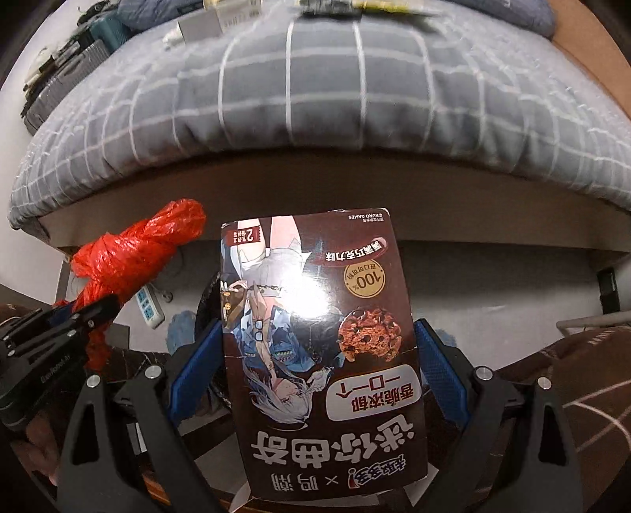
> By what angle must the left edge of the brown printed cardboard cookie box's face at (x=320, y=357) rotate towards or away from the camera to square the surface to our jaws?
Turn it towards the camera by 1°
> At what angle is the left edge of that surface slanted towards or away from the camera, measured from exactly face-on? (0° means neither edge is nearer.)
Away from the camera by 1°
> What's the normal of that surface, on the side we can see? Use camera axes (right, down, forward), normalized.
[-0.03, -0.35, -0.94]
